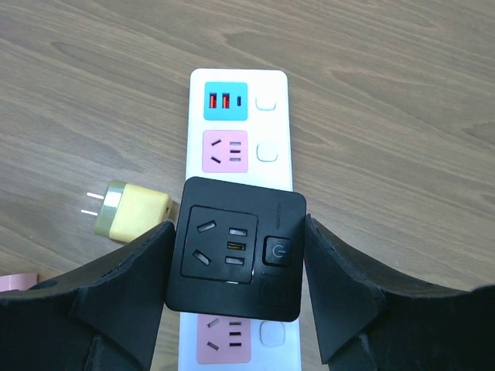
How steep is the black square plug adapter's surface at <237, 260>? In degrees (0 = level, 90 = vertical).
7°.
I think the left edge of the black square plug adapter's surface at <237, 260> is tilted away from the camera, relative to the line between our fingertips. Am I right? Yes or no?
No.
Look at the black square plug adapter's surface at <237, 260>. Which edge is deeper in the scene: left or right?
Right.
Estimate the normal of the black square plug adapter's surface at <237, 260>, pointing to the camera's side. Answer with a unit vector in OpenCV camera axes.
[0.18, -0.25, -0.95]
